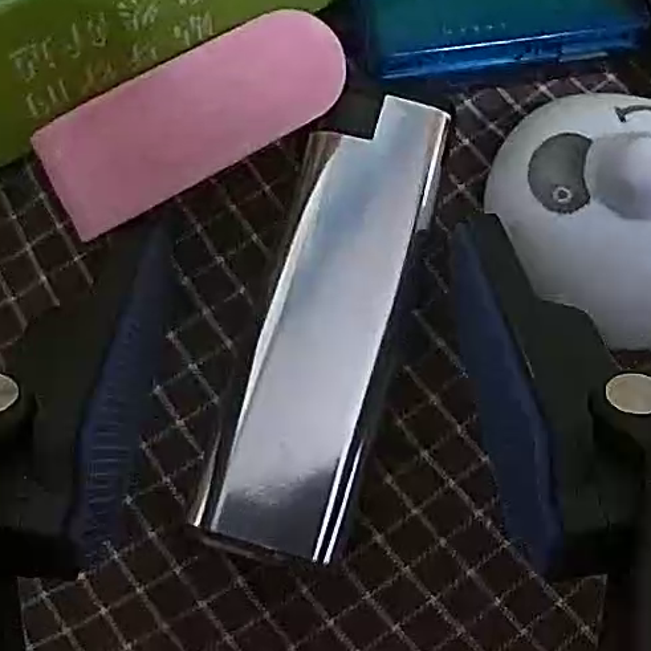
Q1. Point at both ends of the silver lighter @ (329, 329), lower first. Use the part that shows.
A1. (256, 557) and (396, 96)

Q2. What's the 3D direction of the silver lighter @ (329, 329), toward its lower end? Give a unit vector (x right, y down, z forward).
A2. x=-0.27, y=0.93, z=-0.24

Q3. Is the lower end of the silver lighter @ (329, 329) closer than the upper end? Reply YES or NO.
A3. YES

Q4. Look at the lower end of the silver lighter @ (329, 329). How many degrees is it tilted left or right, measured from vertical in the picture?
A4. 17 degrees left

